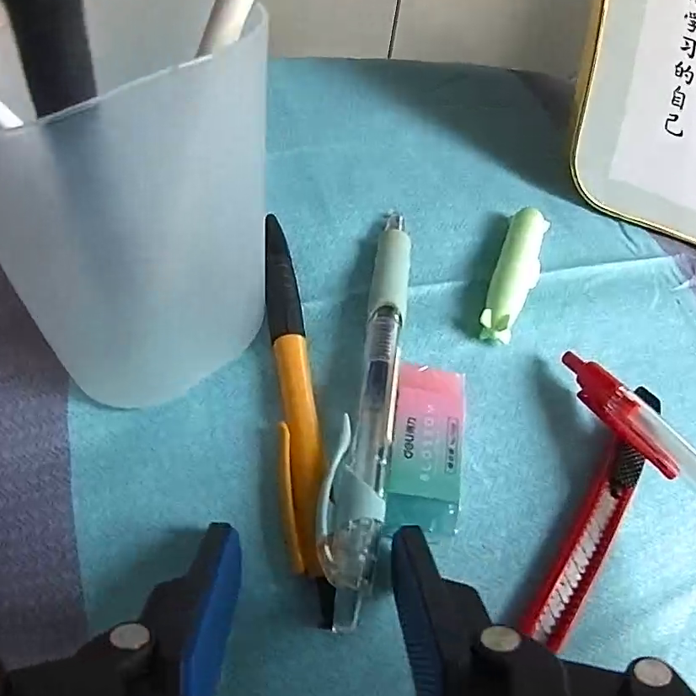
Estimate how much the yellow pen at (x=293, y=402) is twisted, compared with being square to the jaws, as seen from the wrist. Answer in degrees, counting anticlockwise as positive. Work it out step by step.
Ends: upper (x=277, y=213); lower (x=311, y=591)
Axis, lower to upper (right, down, forward): (-0.13, -0.85, 0.51)
Fingers: (-0.06, -0.15, 0.99)
Result: 8
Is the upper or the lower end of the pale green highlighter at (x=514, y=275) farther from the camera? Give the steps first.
Ends: lower (x=491, y=342); upper (x=534, y=209)
Axis, upper to lower (right, down, forward): (-0.41, 0.76, -0.49)
Result: Upper.
